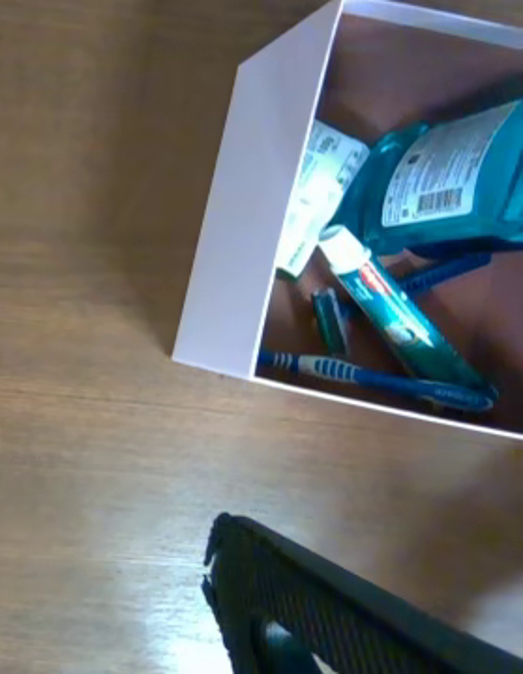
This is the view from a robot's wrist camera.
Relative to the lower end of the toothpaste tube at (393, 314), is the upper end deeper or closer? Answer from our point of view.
Closer
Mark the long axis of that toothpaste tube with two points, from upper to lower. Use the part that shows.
(322, 232) and (475, 406)
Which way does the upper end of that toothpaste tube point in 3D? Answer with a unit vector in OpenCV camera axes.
(-0.57, -0.71, -0.43)
